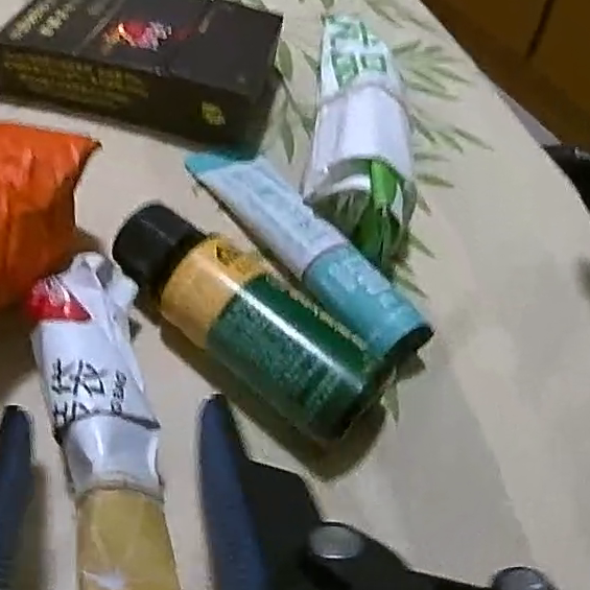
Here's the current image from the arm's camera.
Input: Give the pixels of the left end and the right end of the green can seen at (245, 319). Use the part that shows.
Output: (125, 221) and (362, 419)
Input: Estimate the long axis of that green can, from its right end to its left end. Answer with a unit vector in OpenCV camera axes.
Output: x=-0.76, y=-0.59, z=0.28
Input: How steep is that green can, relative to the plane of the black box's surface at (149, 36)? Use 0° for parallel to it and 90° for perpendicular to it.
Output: 1 deg
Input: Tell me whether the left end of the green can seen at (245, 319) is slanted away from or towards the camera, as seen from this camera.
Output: away
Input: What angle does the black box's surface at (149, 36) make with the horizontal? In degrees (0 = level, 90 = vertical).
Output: 2 deg
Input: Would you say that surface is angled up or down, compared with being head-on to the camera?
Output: up
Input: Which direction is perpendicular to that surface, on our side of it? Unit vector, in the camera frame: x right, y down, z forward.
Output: x=0.19, y=-0.58, z=-0.79
